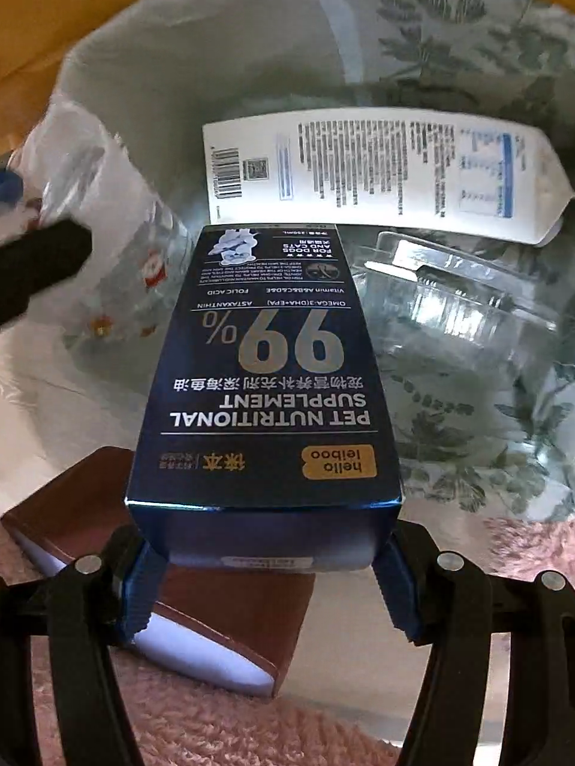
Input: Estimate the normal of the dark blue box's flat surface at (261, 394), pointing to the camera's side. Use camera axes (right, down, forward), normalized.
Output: [0.01, -0.64, -0.77]
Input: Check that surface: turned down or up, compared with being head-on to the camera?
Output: Up.
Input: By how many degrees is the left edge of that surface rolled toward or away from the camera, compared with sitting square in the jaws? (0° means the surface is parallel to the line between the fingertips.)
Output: 2 deg away.
